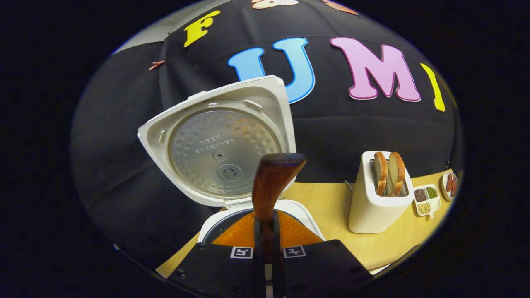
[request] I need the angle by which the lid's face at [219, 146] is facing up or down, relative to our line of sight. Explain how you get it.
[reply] Normal (right, down, forward): x=0.13, y=0.48, z=-0.87
Result: down by 28°
